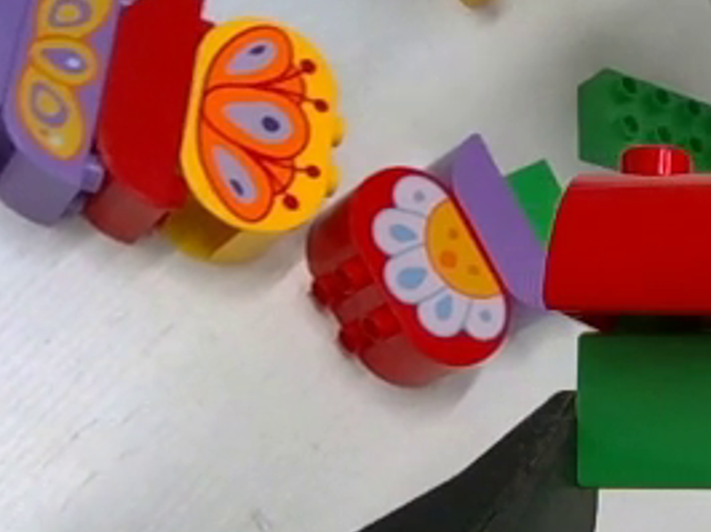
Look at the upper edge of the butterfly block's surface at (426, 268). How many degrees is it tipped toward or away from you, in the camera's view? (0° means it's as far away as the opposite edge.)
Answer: 18 degrees away
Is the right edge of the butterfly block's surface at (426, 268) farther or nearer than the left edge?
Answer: farther
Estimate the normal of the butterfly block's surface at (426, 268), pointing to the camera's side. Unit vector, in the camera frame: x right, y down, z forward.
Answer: (0.40, -0.28, -0.87)
